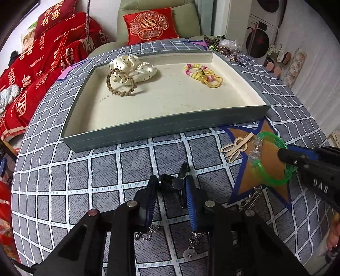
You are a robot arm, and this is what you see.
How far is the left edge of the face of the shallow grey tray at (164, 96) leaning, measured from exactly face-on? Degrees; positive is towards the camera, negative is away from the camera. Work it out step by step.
Normal (right, down, forward): [0.00, -0.56, -0.83]
Result: -3
